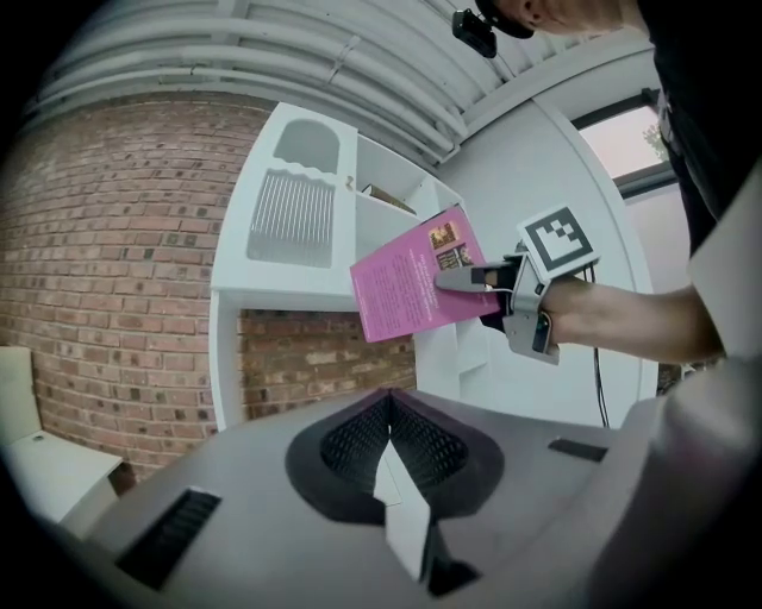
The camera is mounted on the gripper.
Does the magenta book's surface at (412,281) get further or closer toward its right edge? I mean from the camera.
closer

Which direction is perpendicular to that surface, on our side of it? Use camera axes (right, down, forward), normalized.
(-0.59, 0.00, -0.81)

